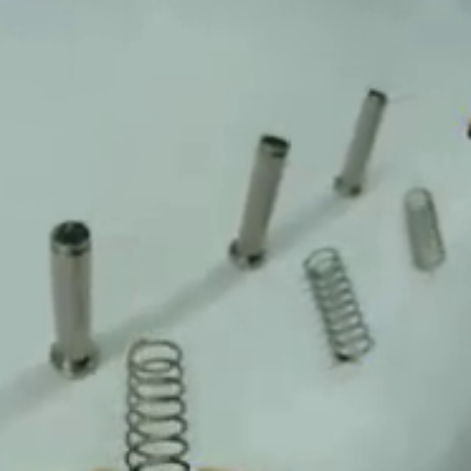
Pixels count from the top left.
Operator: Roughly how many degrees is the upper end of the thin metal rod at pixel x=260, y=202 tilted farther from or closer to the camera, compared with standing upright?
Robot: 0°
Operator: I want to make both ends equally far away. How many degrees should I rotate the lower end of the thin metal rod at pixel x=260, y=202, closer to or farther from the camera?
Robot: turn it 35° closer to the camera
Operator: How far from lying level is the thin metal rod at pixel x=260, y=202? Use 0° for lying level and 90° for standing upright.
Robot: 90°
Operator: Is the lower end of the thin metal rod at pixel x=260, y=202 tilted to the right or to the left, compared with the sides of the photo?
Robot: left
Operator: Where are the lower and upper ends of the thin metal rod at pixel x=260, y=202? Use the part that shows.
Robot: x=243, y=267 and x=275, y=136
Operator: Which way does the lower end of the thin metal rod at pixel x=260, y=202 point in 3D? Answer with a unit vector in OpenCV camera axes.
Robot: x=-0.17, y=0.76, z=0.62
